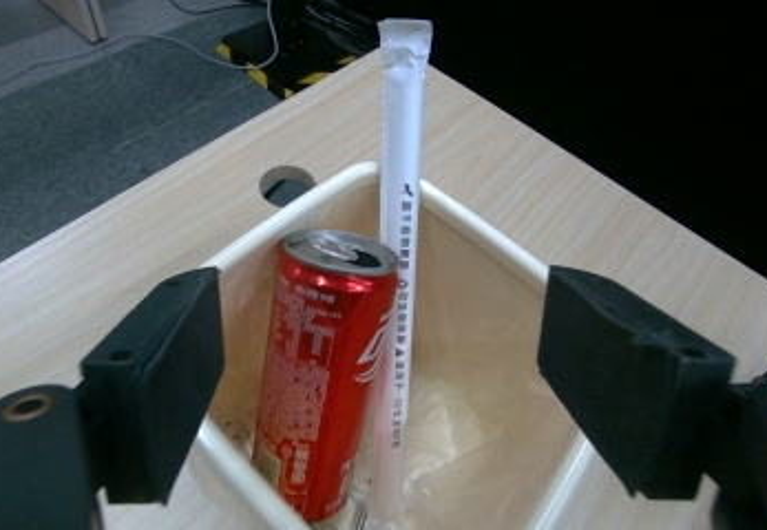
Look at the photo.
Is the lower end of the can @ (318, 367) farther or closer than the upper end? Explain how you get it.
Ends: lower (292, 519); upper (342, 231)
Axis, upper to lower (right, down, forward): x=-0.19, y=0.94, z=0.29
Result: Farther
